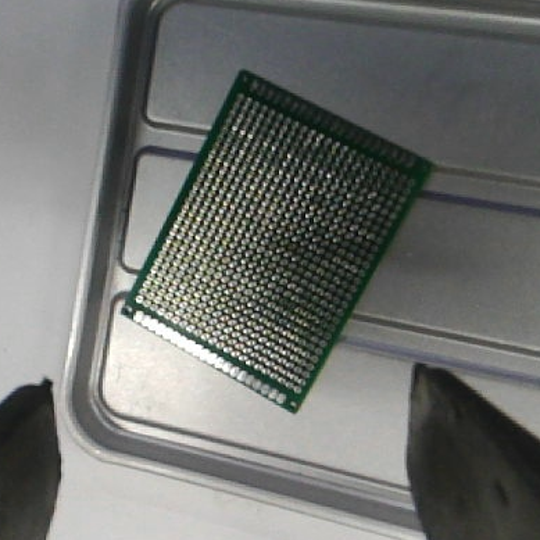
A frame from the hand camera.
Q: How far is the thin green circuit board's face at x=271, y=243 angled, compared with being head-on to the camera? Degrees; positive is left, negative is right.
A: 8
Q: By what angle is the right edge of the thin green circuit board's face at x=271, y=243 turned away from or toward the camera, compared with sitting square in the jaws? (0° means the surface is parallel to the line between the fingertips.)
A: Toward by 11°.
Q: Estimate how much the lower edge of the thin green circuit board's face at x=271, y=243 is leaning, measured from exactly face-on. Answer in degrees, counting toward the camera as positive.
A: -3
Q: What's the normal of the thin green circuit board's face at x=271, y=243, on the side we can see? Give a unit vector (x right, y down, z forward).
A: (-0.14, 0.09, -0.99)
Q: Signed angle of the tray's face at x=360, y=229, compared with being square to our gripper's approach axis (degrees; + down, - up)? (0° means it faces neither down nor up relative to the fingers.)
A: -18
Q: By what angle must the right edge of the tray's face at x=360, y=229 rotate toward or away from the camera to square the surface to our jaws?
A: Turn it away from the camera by 11°.
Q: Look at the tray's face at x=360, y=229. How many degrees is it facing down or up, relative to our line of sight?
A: Down by 2°.
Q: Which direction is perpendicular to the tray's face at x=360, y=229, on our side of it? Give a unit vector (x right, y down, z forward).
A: (-0.13, 0.08, -0.99)
